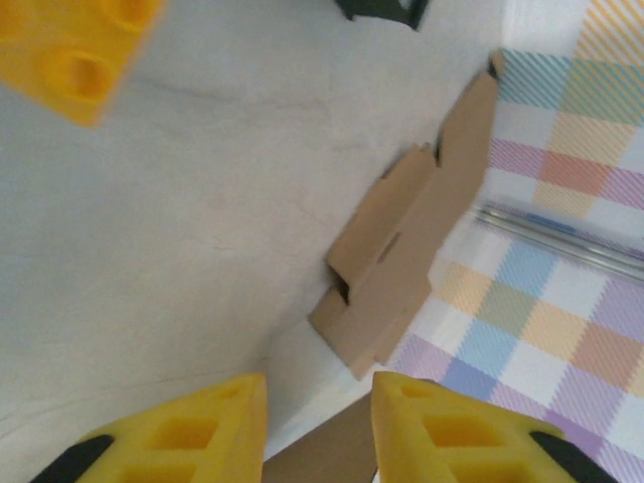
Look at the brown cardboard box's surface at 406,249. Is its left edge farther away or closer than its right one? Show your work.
Normal (right, down, forward): x=0.79, y=0.39, z=-0.47
Result: closer
